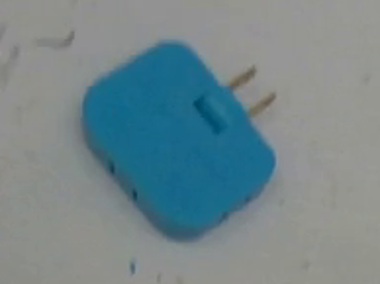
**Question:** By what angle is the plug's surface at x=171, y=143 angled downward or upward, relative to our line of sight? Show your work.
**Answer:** Normal (right, down, forward): [0.15, -0.43, -0.89]
Result: upward by 26°

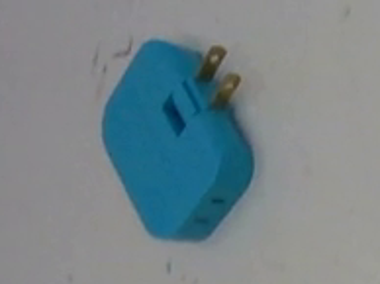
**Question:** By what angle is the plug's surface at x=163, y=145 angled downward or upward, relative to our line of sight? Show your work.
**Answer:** Normal (right, down, forward): [-0.79, -0.09, -0.60]
Result: upward by 8°

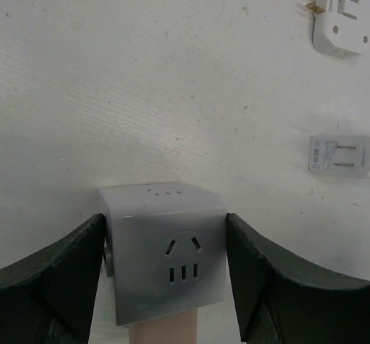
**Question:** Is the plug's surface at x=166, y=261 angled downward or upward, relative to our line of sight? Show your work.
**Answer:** Normal (right, down, forward): [0.38, 0.10, -0.92]
Result: downward

